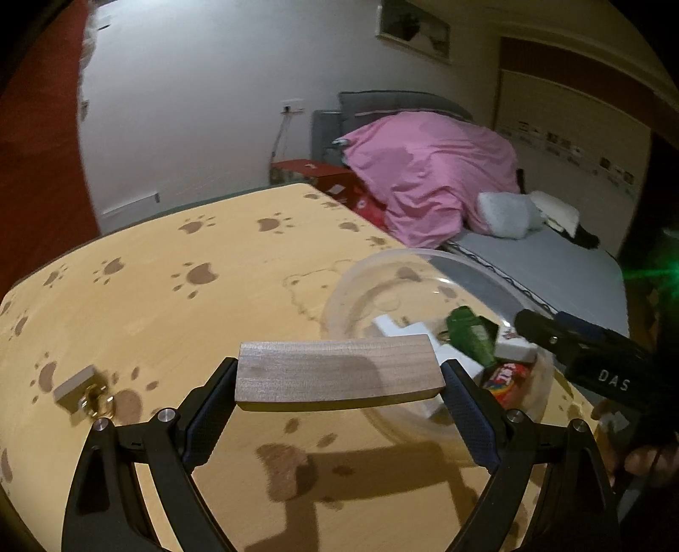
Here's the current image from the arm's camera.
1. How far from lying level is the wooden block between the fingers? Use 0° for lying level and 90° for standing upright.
3 degrees.
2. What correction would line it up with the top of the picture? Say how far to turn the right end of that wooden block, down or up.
Turn it 4 degrees down.
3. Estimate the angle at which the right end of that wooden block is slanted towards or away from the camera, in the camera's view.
6 degrees away.
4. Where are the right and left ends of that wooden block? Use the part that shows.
(443, 364) and (234, 378)
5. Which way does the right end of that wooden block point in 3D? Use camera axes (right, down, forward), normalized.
(0.99, -0.03, 0.11)
